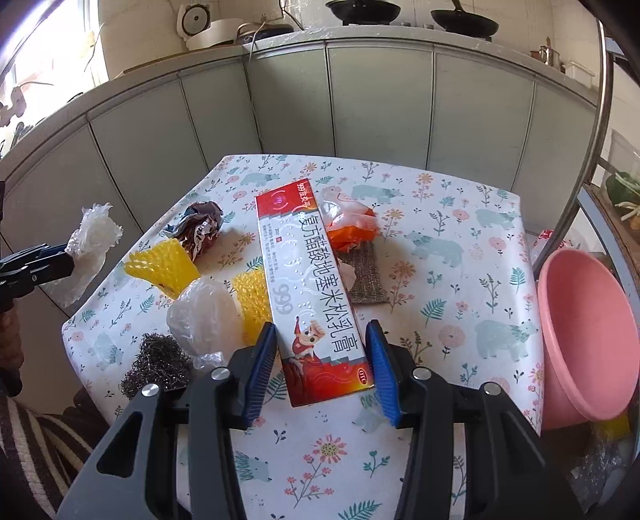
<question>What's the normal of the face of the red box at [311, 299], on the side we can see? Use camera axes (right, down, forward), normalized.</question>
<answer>x=-0.18, y=-0.48, z=-0.86</answer>
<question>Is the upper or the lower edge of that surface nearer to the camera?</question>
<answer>Lower.</answer>
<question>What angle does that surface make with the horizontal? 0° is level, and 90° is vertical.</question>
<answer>15 degrees.</answer>
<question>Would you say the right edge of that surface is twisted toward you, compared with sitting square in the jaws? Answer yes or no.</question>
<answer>Yes.</answer>
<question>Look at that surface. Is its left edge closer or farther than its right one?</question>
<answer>Farther.</answer>
